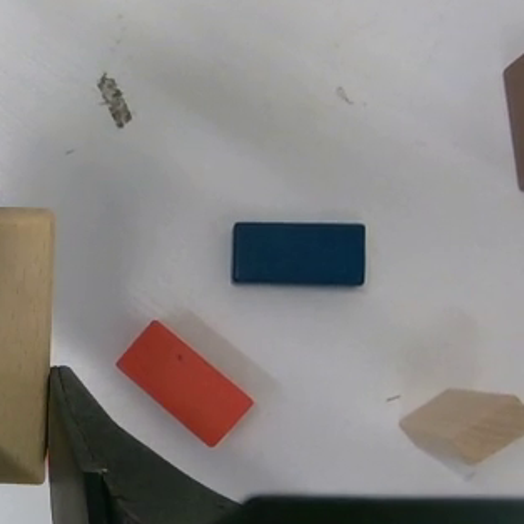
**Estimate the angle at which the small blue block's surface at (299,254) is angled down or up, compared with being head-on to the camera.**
8° up

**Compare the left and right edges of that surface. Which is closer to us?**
Left

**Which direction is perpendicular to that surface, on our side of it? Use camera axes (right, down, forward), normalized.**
x=0.12, y=-0.13, z=-0.99

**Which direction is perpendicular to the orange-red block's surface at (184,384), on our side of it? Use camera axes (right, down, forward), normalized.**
x=0.12, y=-0.15, z=-0.98

